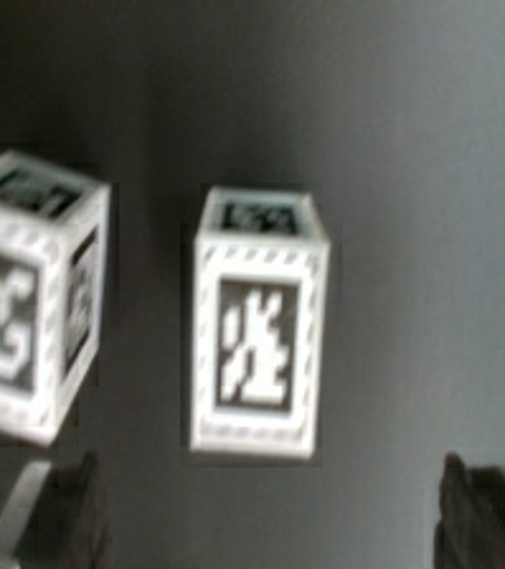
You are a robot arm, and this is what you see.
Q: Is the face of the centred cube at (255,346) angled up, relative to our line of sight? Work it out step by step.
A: Normal (right, down, forward): (0.03, 0.28, -0.96)
Result: No
